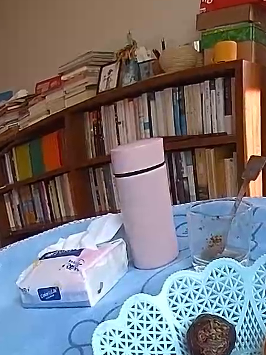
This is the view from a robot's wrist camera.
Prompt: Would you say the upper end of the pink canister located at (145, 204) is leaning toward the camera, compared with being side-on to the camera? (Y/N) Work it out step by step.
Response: Ends: upper (137, 140); lower (156, 268)
Axis, lower to upper (right, down, forward): x=-0.18, y=-0.96, z=-0.21
Result: Y

